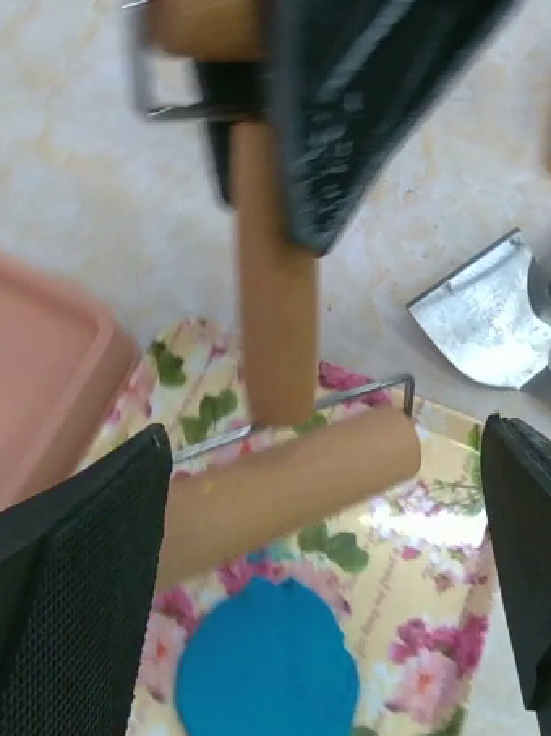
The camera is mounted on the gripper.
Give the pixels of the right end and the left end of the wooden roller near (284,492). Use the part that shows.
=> (418,435) and (143,552)
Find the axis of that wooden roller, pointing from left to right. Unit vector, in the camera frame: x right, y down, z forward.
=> (0.92, -0.35, 0.17)
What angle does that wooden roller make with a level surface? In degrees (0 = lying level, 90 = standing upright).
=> 1°
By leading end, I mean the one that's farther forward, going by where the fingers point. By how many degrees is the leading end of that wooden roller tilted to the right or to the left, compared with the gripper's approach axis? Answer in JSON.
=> {"direction": "right", "degrees": 65}
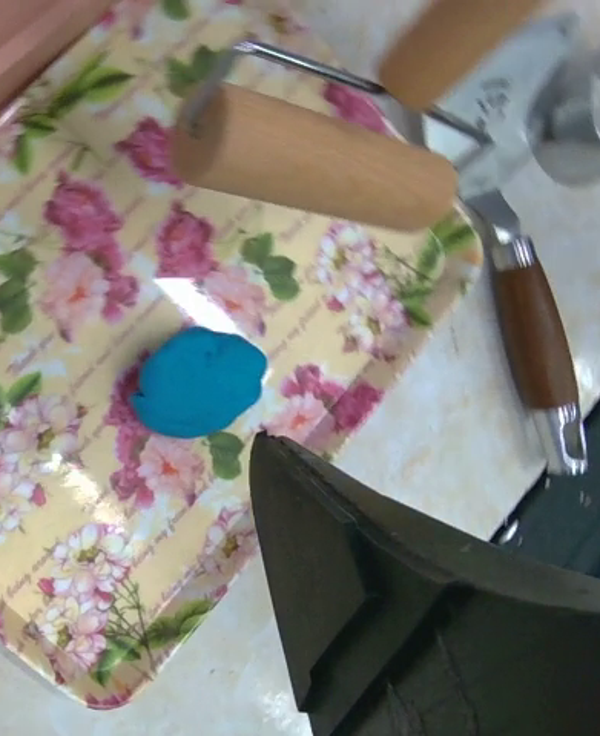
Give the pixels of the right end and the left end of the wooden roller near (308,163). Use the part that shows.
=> (452,207) and (176,123)
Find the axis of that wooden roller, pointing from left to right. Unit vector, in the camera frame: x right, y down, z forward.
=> (0.74, 0.10, 0.67)
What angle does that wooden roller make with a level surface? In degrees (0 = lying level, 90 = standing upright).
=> 11°
